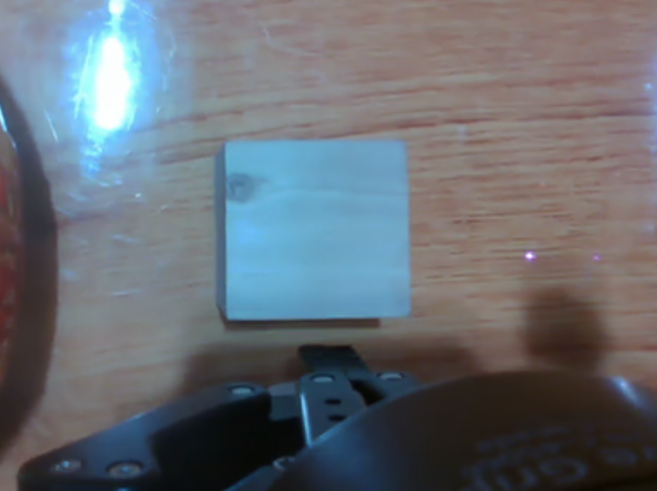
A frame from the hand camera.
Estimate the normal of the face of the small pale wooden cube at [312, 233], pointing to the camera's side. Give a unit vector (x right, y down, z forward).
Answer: [0.21, 0.02, -0.98]
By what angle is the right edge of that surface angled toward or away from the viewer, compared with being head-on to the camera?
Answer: 11° away
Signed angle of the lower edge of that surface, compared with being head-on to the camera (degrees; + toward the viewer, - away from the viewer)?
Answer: 0
